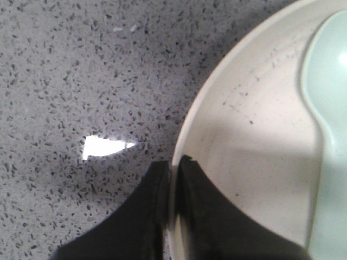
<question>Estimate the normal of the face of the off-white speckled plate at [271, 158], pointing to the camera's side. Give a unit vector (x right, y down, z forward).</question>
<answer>(0.00, 0.15, -0.99)</answer>
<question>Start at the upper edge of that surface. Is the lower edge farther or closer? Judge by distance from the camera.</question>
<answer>farther</answer>
